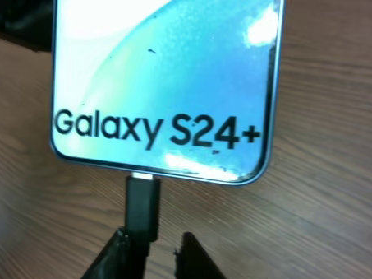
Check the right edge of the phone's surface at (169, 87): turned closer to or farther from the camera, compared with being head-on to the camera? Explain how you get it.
Normal (right, down, forward): x=-0.26, y=0.02, z=-0.97
Result: Closer.
